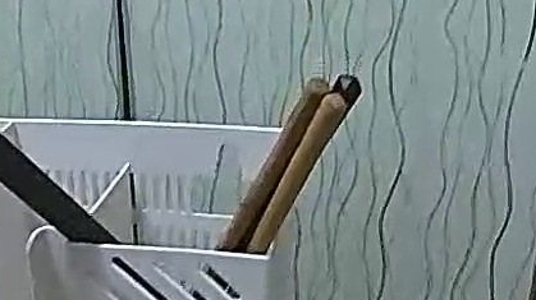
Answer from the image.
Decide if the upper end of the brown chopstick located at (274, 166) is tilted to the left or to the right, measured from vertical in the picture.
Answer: To the right
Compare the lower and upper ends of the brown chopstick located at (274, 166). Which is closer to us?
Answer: The upper end
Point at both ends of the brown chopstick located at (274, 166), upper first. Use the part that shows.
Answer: (320, 78) and (226, 254)
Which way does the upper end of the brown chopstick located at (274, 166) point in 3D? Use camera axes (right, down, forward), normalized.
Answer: x=0.31, y=-0.60, z=-0.74
